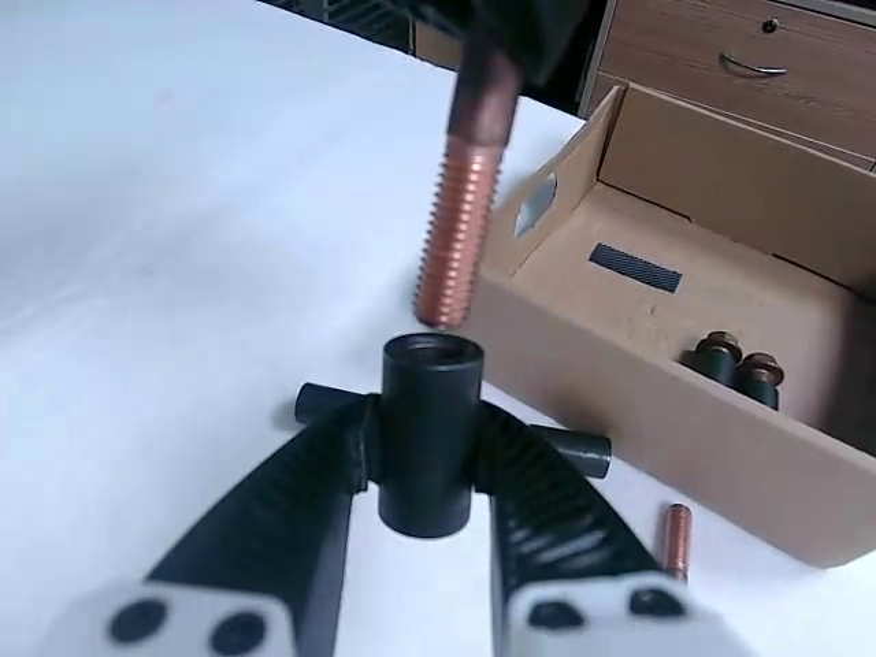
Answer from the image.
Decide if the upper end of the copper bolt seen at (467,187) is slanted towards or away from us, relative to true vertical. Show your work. Ends: upper (498,30); lower (440,328)
Axis, lower to upper (right, down, forward): [0.18, -0.94, -0.28]
Up: [0.05, -0.65, -0.76]
Result: Away
